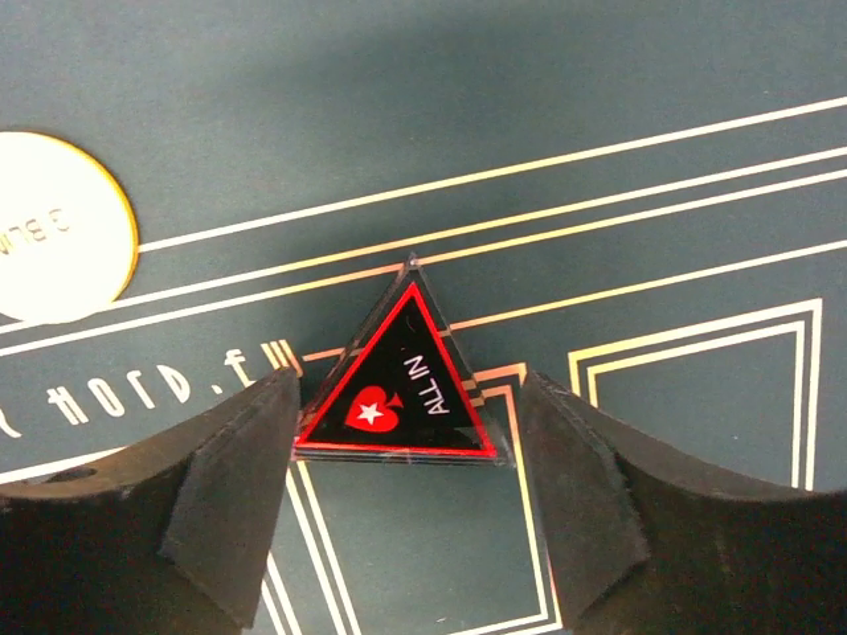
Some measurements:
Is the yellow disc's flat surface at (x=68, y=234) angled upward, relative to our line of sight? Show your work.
Normal (right, down, forward): (0.08, 0.30, -0.95)
Result: nope
